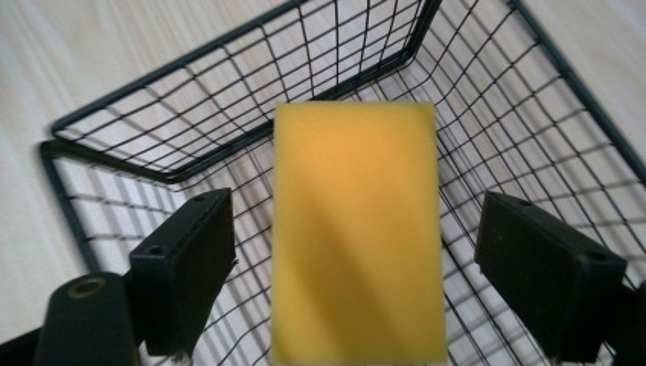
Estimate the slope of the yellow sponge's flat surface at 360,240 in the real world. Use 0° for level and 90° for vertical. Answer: 1°.
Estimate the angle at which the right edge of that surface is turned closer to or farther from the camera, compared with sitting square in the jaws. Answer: 1° closer to the camera.
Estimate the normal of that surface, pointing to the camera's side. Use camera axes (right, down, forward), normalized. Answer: (-0.01, -0.17, -0.99)
